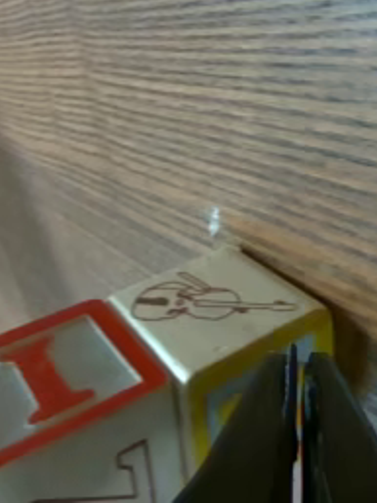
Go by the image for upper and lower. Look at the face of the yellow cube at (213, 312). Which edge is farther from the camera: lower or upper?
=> The upper edge.
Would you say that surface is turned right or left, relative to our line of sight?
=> Left.
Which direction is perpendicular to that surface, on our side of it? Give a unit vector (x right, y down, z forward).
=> [-0.10, -0.87, -0.47]
